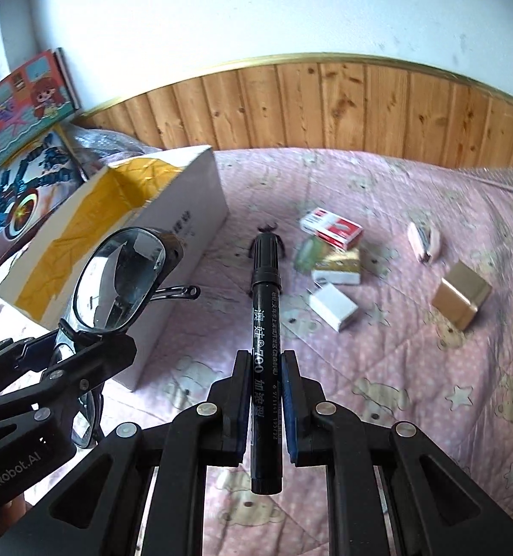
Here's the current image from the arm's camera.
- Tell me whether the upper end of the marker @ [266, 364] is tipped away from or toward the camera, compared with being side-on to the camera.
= Away
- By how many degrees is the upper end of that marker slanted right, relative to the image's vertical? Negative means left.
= 0
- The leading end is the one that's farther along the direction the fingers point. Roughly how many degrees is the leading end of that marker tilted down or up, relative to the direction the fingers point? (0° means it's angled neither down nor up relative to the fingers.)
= Up by 46 deg
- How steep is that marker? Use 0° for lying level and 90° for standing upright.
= 9 deg
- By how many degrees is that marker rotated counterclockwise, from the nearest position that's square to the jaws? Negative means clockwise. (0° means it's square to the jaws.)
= 0
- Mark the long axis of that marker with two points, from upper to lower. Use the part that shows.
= [266, 232] and [266, 494]
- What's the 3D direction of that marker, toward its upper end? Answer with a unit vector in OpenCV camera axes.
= [0.02, -0.85, 0.52]
